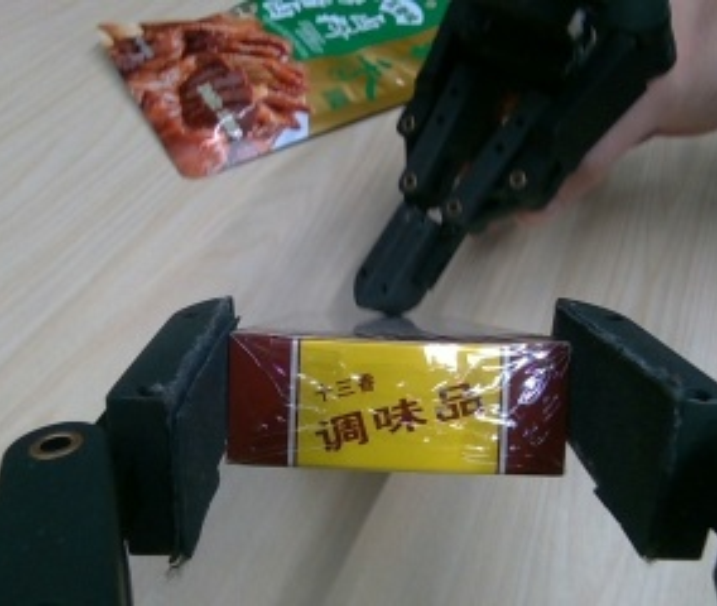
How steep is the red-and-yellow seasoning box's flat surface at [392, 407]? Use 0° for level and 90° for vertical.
44°

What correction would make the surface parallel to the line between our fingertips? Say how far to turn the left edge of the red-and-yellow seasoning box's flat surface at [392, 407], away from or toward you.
turn it 4° toward me

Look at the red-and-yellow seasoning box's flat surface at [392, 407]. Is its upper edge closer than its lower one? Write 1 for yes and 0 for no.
1

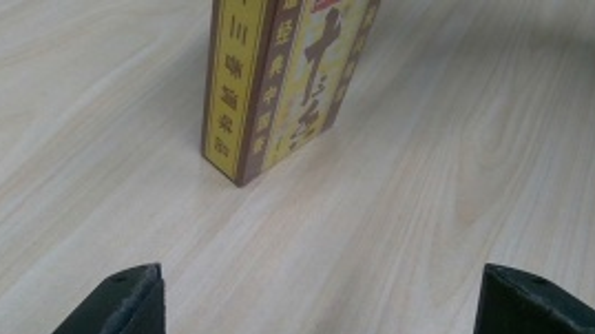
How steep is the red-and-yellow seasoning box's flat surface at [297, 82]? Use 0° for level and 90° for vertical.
88°

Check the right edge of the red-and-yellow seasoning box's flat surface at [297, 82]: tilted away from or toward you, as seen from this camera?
away

